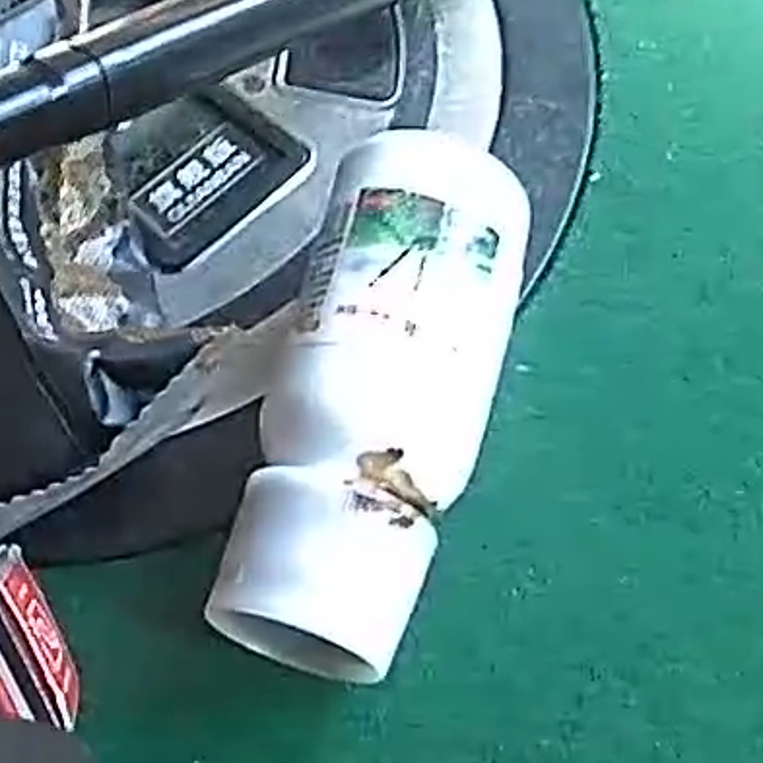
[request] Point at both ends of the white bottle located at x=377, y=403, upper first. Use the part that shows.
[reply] x=440, y=133 and x=292, y=667
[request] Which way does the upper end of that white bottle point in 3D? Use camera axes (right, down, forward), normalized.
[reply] x=0.25, y=-0.90, z=0.37
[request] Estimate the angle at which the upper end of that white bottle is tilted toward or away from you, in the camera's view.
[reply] Away by 22 deg
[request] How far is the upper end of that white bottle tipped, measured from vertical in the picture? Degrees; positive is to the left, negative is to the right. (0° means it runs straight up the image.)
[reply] -15
